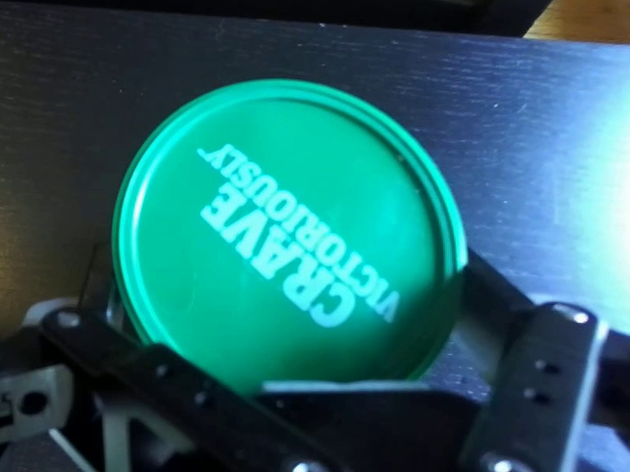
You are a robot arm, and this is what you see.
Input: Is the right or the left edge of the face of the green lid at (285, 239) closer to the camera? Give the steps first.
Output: Normal (right, down, forward): (0.24, -0.21, -0.95)
Result: The left edge.
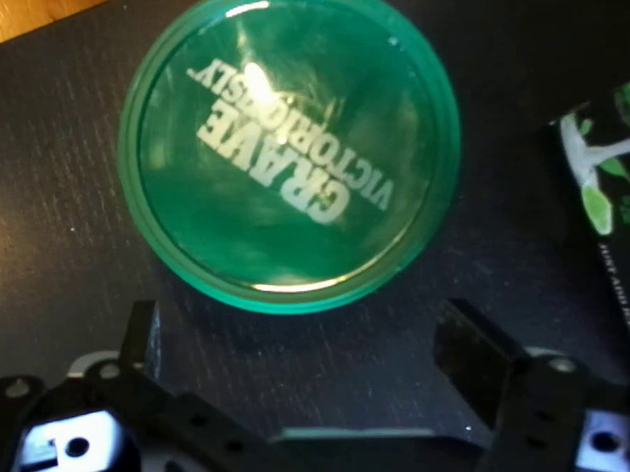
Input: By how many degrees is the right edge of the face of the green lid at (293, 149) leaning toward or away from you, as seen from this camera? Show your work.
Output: Normal (right, down, forward): (0.13, -0.06, -0.99)
Result: 5 degrees away from me.
